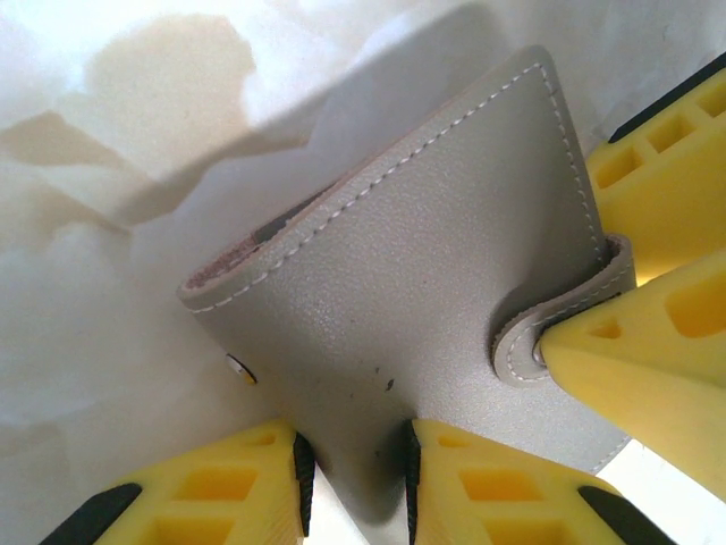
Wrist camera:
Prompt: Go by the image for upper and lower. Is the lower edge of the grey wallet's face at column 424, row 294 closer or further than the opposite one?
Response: further

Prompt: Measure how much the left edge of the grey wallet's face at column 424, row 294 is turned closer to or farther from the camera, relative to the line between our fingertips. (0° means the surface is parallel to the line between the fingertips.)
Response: 24 degrees closer

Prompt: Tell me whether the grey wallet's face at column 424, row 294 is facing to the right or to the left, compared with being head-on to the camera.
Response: right

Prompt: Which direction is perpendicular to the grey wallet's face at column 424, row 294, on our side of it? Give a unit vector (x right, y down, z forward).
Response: [0.41, 0.26, -0.87]

